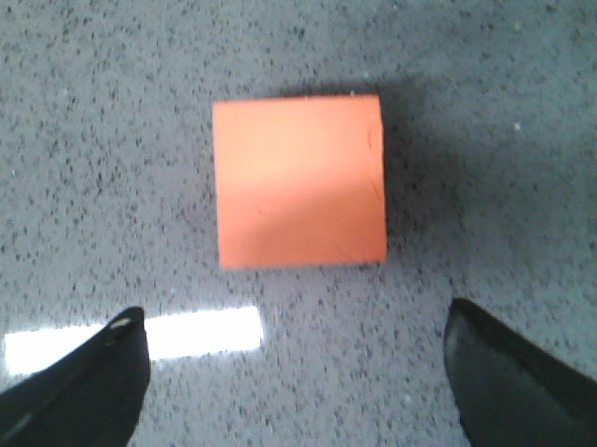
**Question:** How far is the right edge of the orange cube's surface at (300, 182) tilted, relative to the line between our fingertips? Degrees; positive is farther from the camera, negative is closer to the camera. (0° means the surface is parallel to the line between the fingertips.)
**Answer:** 3

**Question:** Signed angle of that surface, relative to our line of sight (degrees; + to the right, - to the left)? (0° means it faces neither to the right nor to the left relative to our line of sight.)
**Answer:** 3

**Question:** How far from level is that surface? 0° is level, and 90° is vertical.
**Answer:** 2 deg

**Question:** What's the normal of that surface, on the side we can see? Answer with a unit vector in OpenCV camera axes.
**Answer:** x=0.04, y=-0.01, z=-1.00

